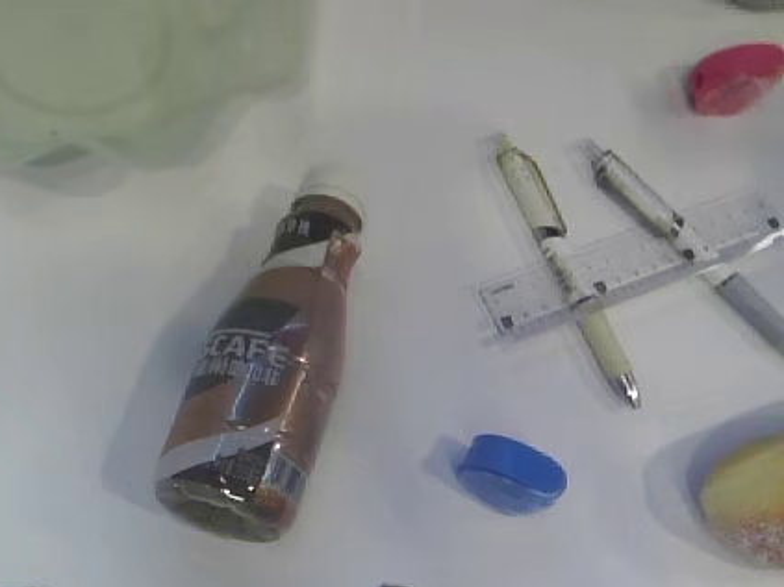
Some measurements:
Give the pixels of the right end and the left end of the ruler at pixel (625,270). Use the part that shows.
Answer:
(778,205) and (490,327)
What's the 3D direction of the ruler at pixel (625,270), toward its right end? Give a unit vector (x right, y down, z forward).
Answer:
x=0.83, y=-0.33, z=0.44
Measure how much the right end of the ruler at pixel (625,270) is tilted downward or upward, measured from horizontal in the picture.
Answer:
up by 23 deg
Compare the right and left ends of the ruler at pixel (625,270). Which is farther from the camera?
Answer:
right
